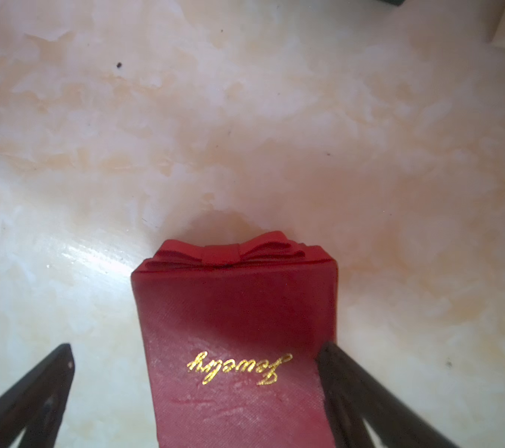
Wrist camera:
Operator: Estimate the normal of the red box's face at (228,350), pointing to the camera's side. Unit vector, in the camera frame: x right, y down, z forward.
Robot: x=0.15, y=0.17, z=-0.98
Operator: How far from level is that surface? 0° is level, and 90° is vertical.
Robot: 2 degrees
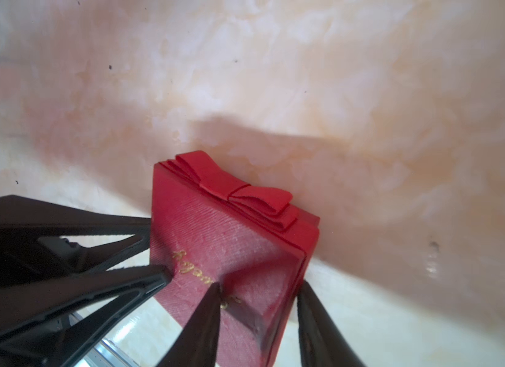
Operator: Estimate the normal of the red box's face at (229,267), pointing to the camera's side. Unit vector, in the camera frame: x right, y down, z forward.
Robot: x=-0.49, y=0.19, z=-0.85
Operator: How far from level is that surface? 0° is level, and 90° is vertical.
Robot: 3 degrees
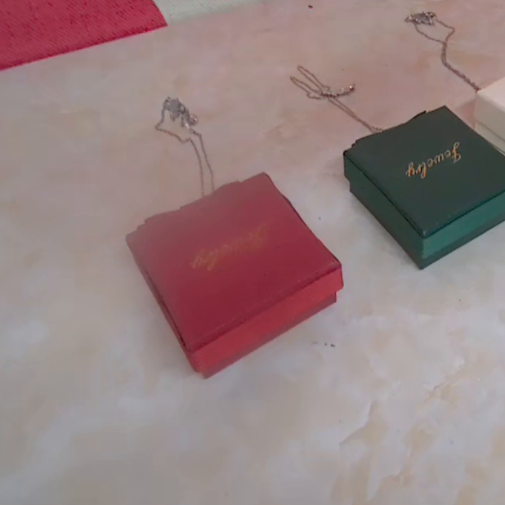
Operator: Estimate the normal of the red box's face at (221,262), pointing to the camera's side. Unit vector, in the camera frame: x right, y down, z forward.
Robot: x=-0.16, y=-0.63, z=-0.76
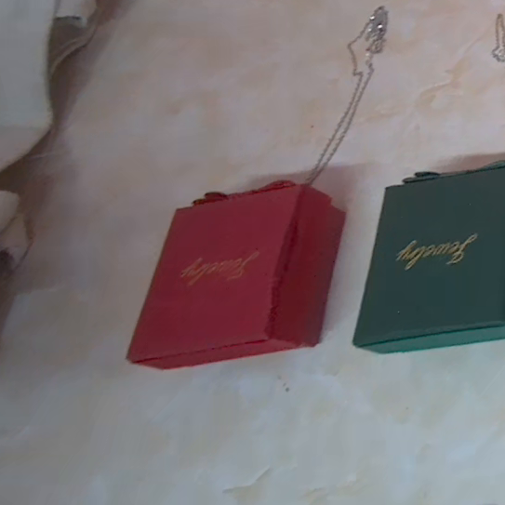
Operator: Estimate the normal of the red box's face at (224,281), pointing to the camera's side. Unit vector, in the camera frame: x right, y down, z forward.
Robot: x=-0.71, y=-0.33, z=-0.62
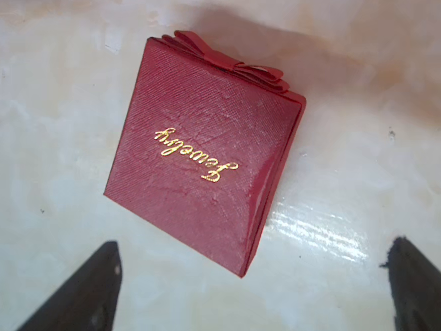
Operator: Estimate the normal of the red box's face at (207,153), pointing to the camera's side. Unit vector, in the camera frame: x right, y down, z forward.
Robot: x=-0.33, y=0.29, z=-0.90
